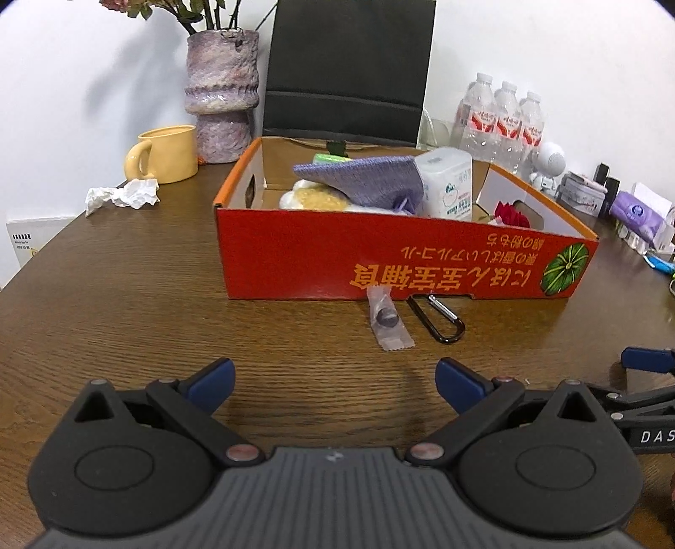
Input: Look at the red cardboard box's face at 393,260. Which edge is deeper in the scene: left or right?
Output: right
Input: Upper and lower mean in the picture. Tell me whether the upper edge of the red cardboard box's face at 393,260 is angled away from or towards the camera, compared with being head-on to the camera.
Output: towards
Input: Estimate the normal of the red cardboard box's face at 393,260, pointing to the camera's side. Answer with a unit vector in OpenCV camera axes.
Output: x=0.10, y=0.62, z=-0.77
